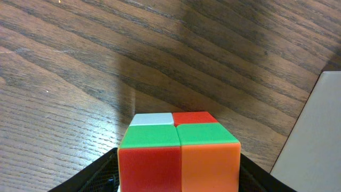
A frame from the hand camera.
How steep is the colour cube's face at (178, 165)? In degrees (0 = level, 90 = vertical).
1°
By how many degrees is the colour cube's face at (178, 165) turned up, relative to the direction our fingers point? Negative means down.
18
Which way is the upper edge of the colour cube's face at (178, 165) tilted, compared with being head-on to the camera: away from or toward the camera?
Toward the camera
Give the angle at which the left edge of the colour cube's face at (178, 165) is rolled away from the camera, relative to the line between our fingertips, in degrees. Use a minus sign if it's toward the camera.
-4
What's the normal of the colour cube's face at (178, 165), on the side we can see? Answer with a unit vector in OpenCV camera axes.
x=0.07, y=0.13, z=-0.99
